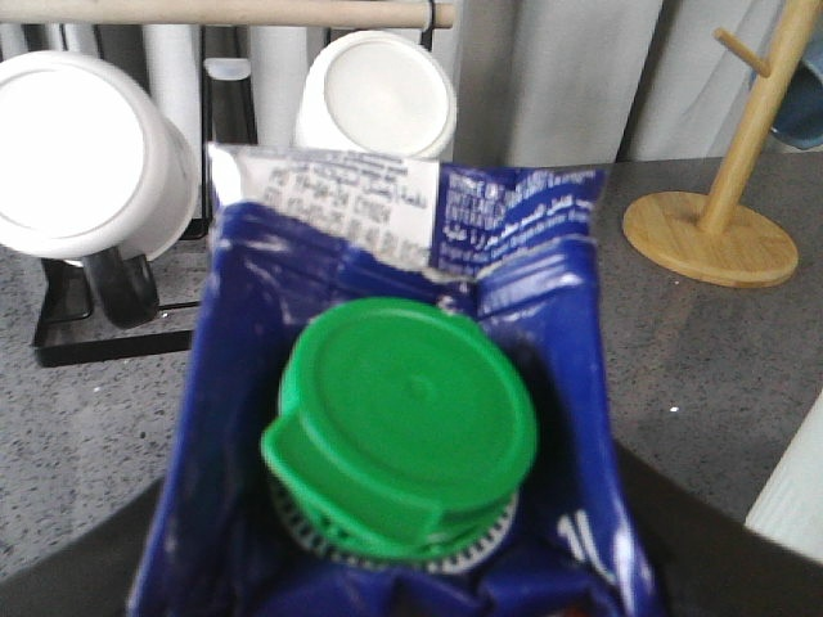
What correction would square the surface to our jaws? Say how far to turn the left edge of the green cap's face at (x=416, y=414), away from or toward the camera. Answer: Turn it 10° away from the camera
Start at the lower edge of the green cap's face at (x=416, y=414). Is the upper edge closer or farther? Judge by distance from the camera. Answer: Farther
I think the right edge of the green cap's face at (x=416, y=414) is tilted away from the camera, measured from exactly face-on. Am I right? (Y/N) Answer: Y
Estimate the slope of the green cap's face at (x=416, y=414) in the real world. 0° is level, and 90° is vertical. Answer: 15°
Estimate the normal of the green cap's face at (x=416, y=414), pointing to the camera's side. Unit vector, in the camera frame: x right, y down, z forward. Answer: (0.22, -0.61, -0.76)
